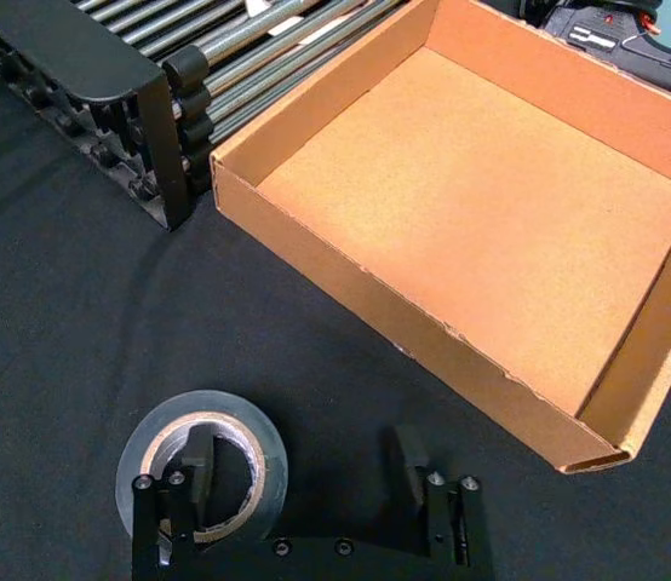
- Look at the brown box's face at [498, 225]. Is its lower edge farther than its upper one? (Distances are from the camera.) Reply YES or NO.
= NO
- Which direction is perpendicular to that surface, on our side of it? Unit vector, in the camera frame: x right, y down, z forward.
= [0.14, -0.48, -0.87]
